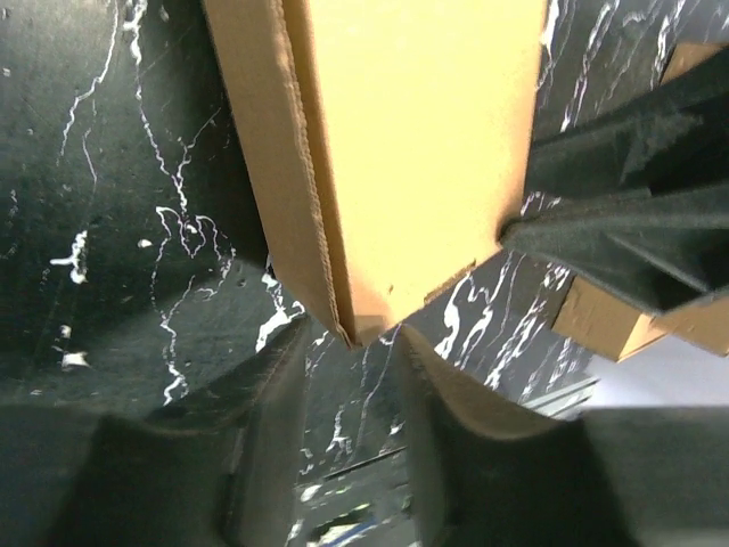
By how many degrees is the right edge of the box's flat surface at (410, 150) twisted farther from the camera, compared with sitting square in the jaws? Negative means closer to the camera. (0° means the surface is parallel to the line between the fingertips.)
41
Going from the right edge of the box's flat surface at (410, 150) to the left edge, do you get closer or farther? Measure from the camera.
Closer.
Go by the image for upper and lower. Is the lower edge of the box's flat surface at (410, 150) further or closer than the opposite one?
Further.
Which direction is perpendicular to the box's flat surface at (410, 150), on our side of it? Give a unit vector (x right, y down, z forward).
(0.66, 0.39, -0.64)
